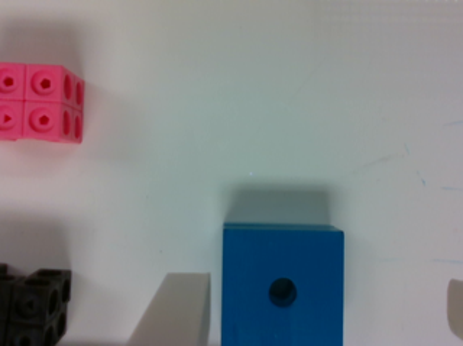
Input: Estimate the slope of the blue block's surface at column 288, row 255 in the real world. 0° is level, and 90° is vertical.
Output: 2°
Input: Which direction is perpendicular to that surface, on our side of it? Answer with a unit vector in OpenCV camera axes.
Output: [0.01, -0.05, -1.00]
